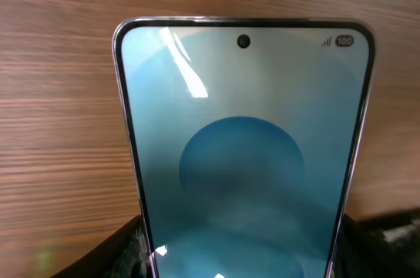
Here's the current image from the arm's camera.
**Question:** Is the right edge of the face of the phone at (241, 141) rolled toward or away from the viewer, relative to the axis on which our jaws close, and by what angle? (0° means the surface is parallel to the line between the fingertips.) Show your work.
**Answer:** Normal (right, down, forward): [-0.11, 0.39, -0.91]
Line between the fingertips: [0.99, 0.01, -0.12]
Result: 0 degrees

